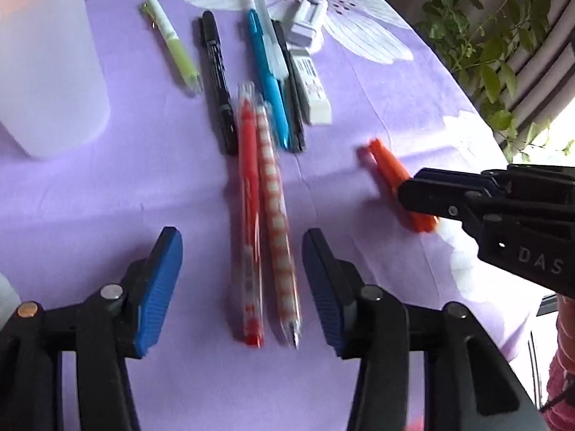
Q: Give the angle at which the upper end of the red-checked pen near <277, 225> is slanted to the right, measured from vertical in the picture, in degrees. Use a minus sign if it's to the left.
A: -8
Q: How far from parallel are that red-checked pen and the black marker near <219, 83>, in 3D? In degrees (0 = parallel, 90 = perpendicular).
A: 6°
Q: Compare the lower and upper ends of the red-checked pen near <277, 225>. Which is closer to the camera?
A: lower
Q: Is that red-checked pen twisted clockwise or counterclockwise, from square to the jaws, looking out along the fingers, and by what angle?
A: CCW by 8°
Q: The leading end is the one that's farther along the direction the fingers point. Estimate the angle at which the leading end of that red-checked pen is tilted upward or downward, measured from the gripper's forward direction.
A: up by 47°
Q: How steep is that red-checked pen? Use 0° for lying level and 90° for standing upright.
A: 2°
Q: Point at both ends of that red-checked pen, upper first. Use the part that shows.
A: <258, 101> and <293, 348>
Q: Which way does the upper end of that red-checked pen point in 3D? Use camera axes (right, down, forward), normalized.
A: [-0.15, -0.95, 0.27]
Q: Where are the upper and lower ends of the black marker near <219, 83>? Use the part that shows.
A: <204, 10> and <234, 155>
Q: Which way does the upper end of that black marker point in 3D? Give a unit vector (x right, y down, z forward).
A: [-0.25, -0.93, 0.27]
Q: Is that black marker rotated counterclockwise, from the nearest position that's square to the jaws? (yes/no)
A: yes
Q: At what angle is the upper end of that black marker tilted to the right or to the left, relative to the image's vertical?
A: left by 12°
